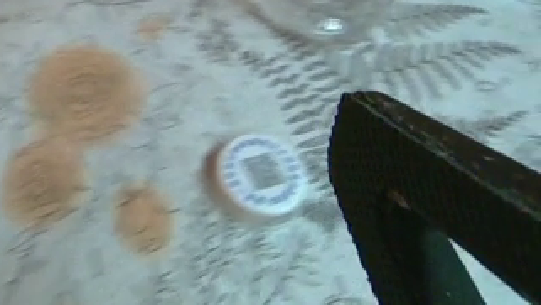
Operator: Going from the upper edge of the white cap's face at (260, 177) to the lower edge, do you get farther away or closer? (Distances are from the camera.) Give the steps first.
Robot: Normal (right, down, forward): [0.13, -0.43, -0.89]
Result: closer
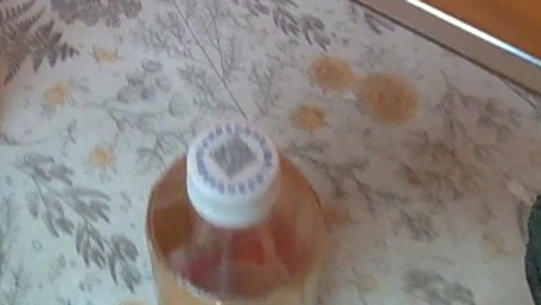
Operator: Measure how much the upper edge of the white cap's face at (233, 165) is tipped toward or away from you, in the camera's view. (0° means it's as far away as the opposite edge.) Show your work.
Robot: Normal (right, down, forward): [0.05, -0.44, -0.90]
Result: away by 25 deg
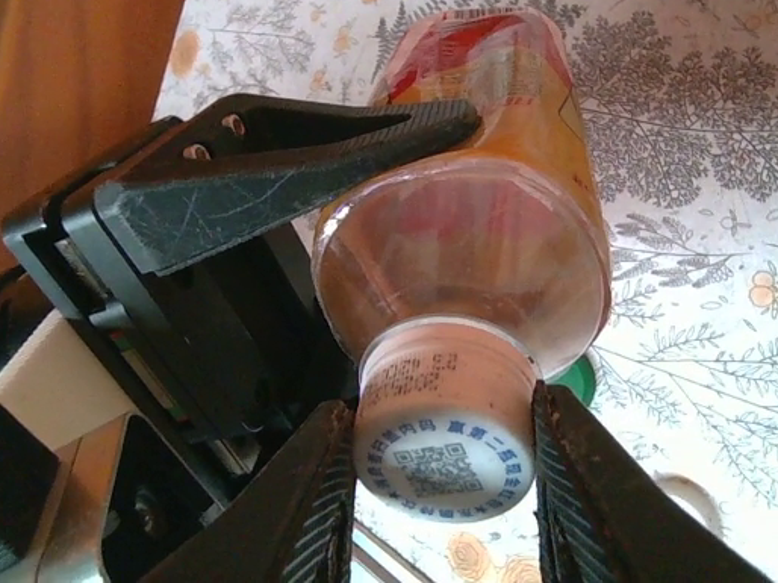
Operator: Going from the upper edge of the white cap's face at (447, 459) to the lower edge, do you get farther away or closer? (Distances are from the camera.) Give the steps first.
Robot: Normal (right, down, forward): [-0.17, 0.57, -0.81]
Result: farther away
